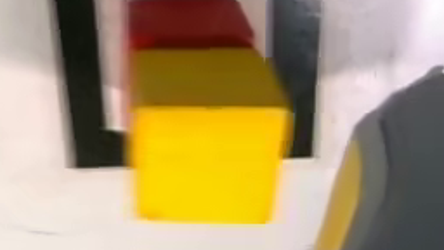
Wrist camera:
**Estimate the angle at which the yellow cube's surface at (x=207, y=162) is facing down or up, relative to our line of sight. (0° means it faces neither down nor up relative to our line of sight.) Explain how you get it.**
Normal (right, down, forward): [0.15, 0.50, -0.86]
Result: Down by 33°.

